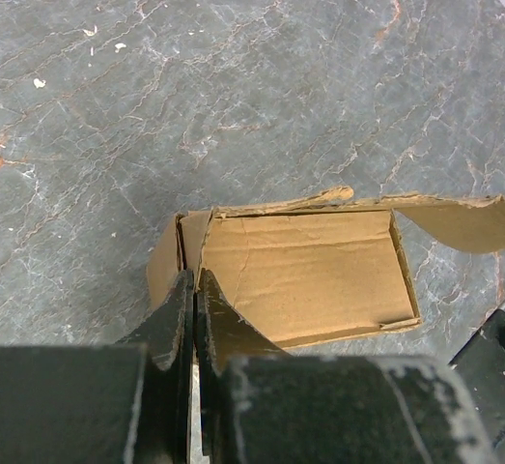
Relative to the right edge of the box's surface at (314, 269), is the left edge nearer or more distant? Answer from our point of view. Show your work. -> Normal (right, down, forward): [0.33, -0.24, -0.91]
Result: Nearer
